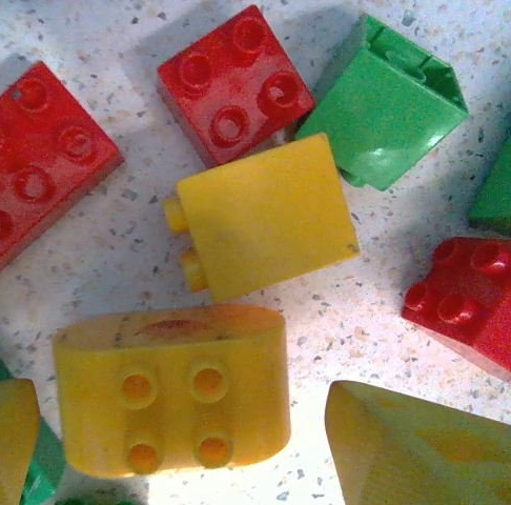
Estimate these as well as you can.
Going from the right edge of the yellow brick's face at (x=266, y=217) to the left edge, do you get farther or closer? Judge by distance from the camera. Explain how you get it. Normal (right, down, forward): (0.20, 0.10, -0.98)
Result: Closer
